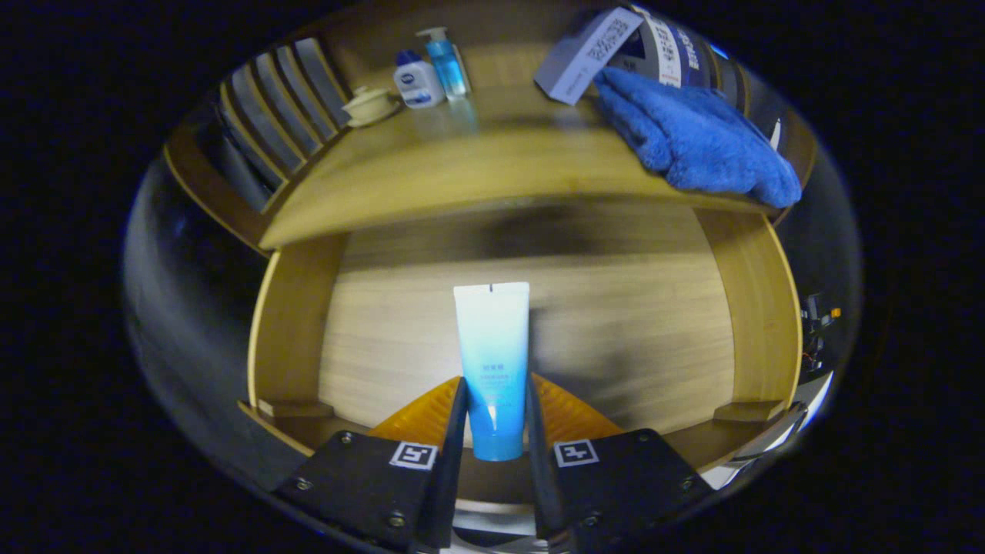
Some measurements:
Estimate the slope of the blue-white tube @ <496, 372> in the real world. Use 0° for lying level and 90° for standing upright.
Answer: 17 deg
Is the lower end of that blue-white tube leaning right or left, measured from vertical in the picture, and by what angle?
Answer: 1 deg right
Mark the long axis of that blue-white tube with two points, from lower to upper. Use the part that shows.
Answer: <497, 461> and <494, 282>
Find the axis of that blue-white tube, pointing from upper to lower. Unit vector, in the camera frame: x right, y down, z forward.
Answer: (0.01, 0.99, -0.13)
